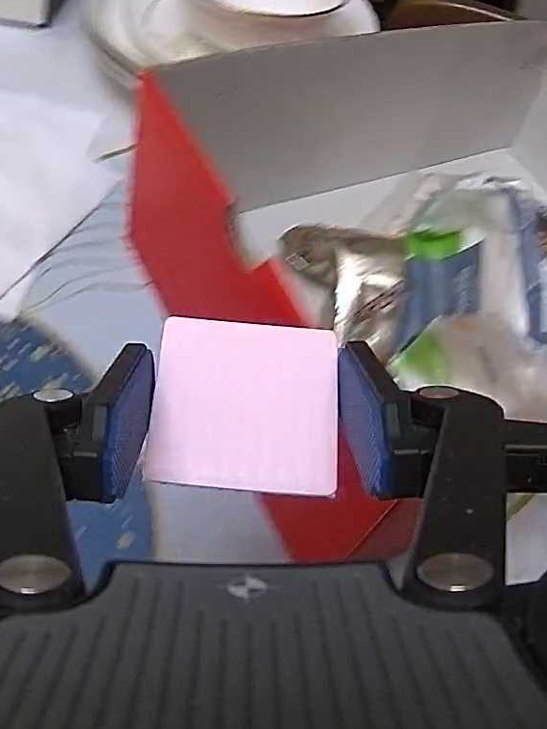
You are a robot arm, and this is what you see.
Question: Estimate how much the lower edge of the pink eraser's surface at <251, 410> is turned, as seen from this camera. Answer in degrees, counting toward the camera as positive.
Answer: 19

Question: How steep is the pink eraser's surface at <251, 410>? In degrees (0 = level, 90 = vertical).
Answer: 13°

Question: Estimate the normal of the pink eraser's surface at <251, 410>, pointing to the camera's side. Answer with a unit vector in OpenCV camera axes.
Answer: x=0.04, y=-0.38, z=-0.93

